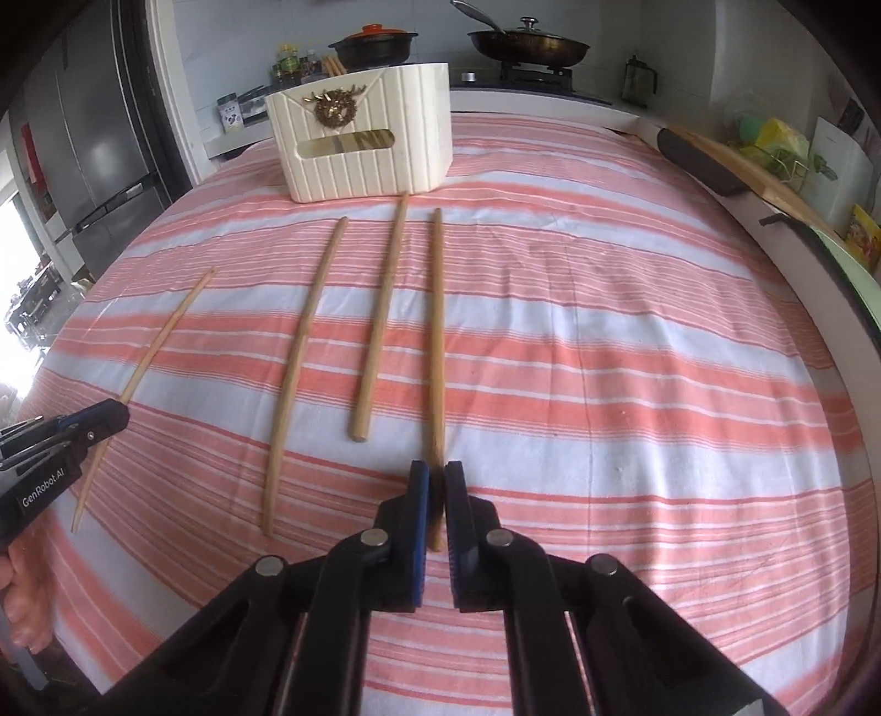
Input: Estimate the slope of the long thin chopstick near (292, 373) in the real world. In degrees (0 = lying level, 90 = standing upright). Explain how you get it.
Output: Ends: upper (343, 215); lower (264, 535)
Axis, lower to upper (right, down, forward): (-0.05, -0.78, 0.63)
Up: (-0.05, -0.62, -0.78)
Result: 0 degrees
